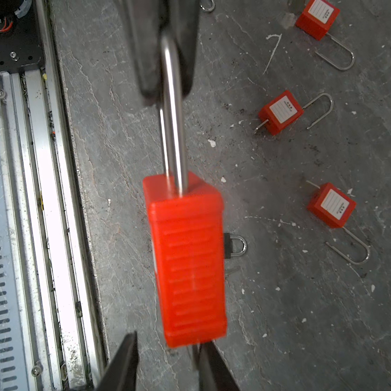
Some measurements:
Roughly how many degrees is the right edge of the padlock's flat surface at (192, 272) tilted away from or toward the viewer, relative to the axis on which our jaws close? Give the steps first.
Normal (right, down, forward): x=0.23, y=0.25, z=-0.94
Line between the fingertips: x=0.99, y=0.00, z=0.12
Result: away from the viewer by 7 degrees
